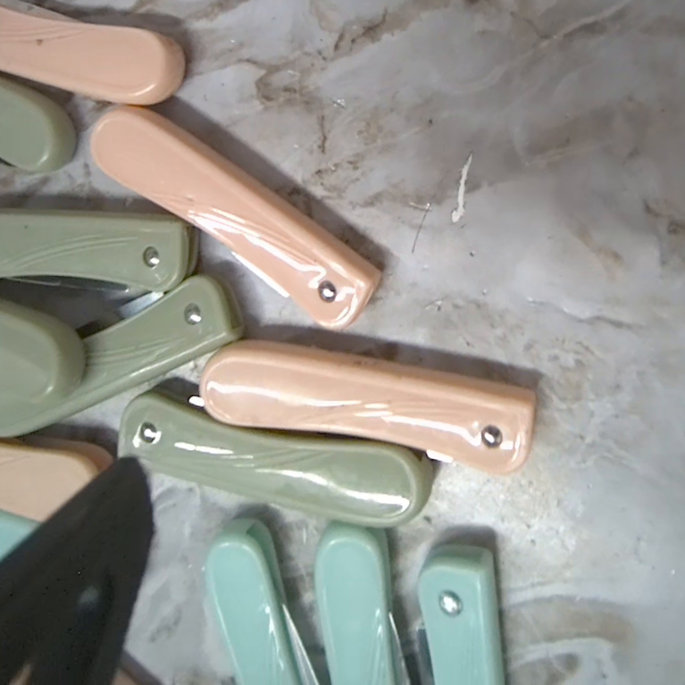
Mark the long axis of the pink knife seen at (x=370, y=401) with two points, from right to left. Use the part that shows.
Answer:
(x=534, y=432) and (x=203, y=370)
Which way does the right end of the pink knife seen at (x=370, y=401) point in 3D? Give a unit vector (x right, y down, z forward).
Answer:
x=0.94, y=0.17, z=-0.30
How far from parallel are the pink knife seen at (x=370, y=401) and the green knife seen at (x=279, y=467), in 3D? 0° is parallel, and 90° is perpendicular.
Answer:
3 degrees
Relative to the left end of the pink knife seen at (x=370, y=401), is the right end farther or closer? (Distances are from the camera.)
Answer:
closer
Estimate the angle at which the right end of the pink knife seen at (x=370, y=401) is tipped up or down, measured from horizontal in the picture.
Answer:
11 degrees down
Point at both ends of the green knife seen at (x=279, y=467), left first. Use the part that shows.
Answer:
(x=116, y=431) and (x=431, y=501)
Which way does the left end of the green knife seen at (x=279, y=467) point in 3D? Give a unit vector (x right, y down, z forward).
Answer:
x=-0.92, y=-0.16, z=0.35
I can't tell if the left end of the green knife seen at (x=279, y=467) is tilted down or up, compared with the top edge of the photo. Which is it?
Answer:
up
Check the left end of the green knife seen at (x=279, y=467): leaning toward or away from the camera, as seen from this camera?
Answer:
away from the camera
